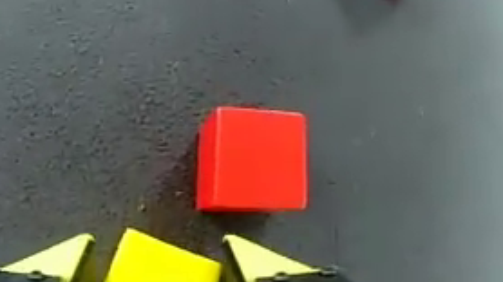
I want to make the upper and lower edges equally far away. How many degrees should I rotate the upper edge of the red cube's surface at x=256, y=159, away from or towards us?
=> turn it towards us by 10°
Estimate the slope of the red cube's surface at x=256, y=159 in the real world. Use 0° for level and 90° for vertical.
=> 1°
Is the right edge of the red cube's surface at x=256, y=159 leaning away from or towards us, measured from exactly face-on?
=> away
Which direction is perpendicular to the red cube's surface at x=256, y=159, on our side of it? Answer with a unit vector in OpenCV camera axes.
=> x=0.29, y=-0.21, z=-0.93
